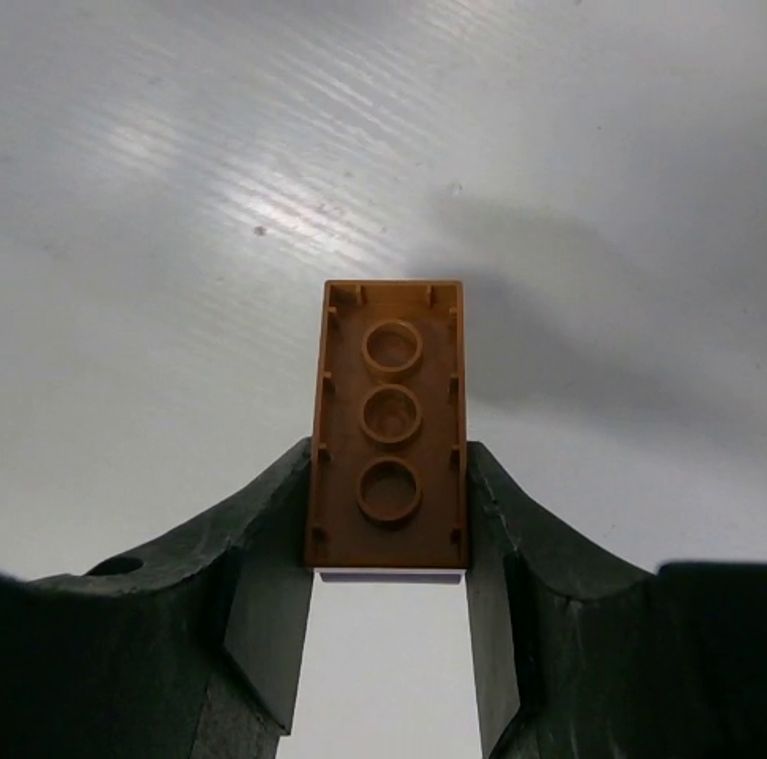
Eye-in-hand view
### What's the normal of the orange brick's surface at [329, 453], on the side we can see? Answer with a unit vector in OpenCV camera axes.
[-0.06, -0.43, -0.90]

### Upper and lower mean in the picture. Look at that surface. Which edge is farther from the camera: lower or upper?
Upper.

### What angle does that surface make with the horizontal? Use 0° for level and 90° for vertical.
51°.

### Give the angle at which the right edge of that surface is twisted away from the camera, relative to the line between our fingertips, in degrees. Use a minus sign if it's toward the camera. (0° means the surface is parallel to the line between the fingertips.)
0

